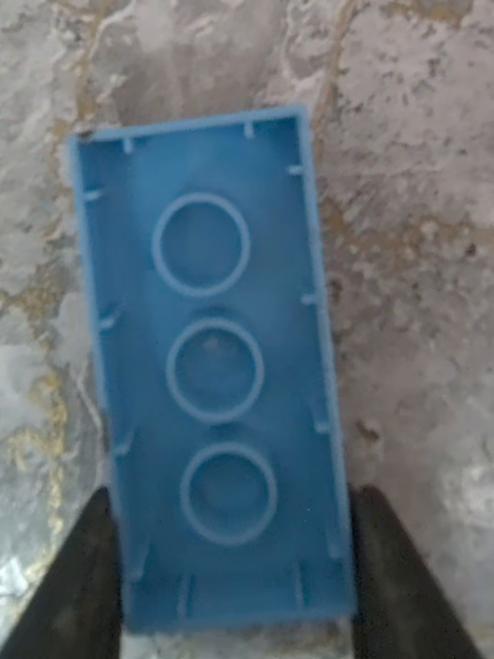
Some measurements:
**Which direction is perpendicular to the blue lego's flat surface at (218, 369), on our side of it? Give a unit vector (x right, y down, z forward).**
(-0.04, 0.24, -0.97)

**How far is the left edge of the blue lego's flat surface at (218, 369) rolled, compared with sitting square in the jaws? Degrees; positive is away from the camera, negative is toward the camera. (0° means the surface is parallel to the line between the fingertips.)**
4

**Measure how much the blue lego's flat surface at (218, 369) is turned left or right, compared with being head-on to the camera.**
left by 5 degrees

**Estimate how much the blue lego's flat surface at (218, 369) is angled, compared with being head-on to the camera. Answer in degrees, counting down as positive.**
17

